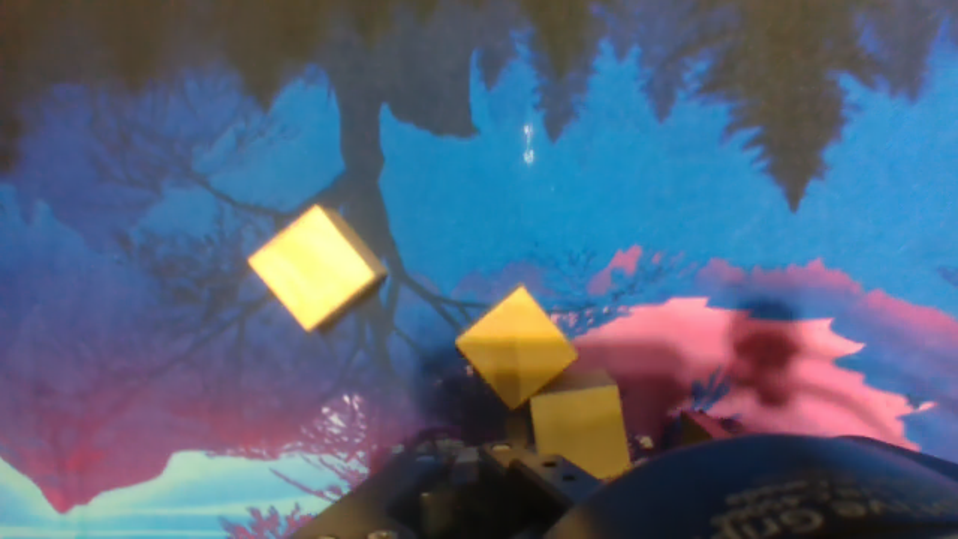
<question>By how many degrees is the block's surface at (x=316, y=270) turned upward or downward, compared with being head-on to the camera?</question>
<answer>Down by 2 degrees</answer>
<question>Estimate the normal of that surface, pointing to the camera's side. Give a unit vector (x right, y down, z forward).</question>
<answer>[-0.01, 0.03, -1.00]</answer>
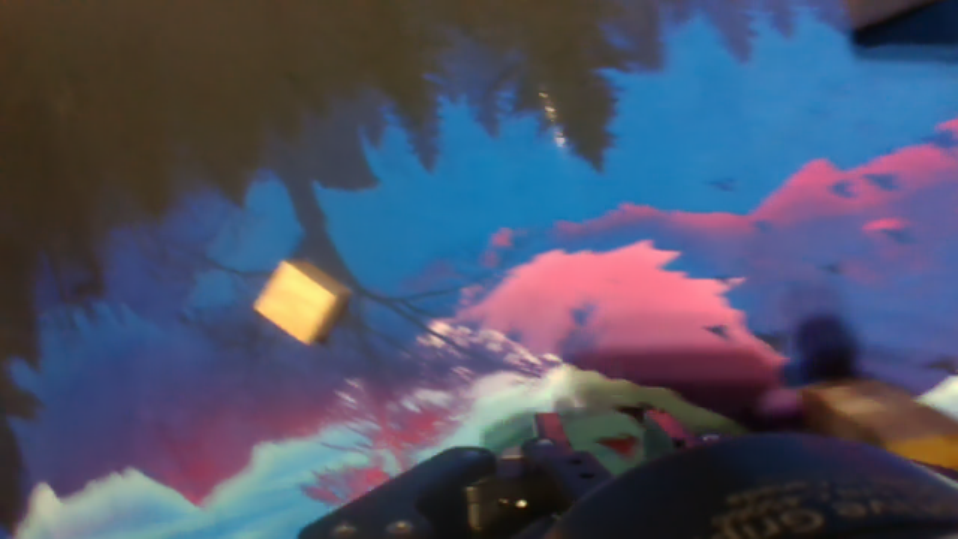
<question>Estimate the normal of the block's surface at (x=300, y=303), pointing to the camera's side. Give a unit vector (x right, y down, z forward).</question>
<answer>[-0.12, 0.06, -0.99]</answer>
